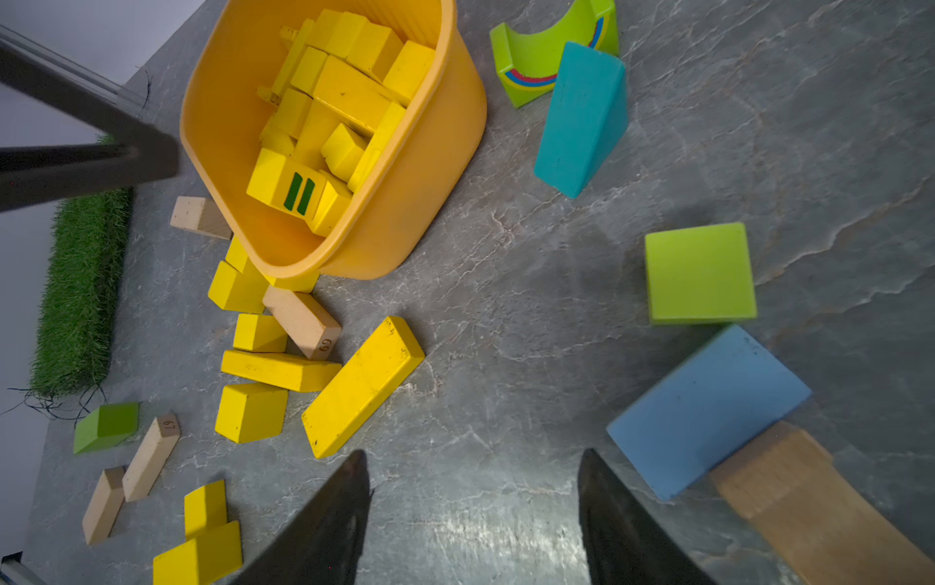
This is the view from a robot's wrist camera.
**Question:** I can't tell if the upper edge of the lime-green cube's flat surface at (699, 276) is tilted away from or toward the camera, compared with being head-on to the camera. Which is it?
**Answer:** Away.

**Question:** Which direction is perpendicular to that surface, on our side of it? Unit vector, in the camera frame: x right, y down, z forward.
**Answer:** (-0.46, -0.15, -0.88)

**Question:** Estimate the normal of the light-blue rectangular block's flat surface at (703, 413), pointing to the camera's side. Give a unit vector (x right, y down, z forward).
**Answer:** (-0.46, -0.15, -0.87)

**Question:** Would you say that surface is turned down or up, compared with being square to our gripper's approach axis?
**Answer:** Up.

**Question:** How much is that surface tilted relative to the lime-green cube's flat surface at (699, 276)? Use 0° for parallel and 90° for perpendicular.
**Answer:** 0 degrees.

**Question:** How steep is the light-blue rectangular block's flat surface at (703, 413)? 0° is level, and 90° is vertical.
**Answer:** 1 degree.

